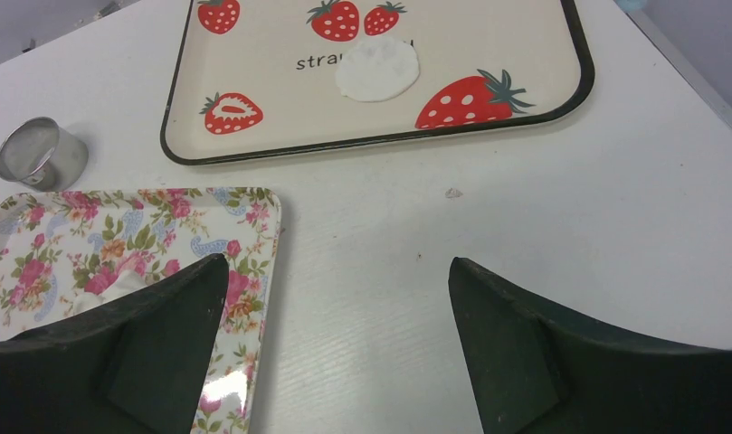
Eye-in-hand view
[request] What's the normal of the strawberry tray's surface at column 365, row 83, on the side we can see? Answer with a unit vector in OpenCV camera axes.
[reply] x=-0.20, y=-0.37, z=-0.91
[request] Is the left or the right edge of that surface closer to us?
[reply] right
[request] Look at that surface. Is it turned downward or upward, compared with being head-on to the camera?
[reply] up
